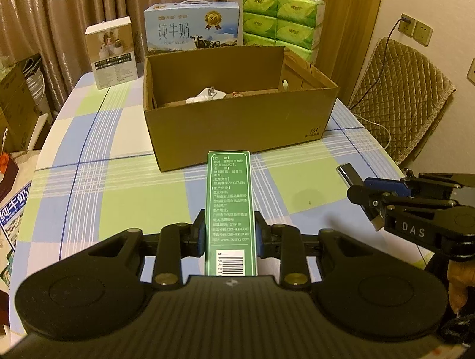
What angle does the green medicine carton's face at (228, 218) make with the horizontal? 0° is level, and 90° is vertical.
7 deg.
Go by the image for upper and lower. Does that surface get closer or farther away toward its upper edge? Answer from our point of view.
Farther away.
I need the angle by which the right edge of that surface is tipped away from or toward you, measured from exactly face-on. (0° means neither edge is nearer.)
0 deg.
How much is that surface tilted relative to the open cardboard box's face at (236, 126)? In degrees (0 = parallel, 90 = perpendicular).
85 deg.
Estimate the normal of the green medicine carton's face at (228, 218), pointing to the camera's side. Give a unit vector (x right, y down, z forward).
x=0.04, y=-0.51, z=-0.86
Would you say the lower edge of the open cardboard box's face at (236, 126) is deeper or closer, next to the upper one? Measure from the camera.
Deeper.
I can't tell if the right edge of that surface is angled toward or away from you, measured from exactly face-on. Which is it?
Away.
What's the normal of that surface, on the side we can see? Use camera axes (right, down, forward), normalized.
x=0.33, y=0.77, z=-0.54
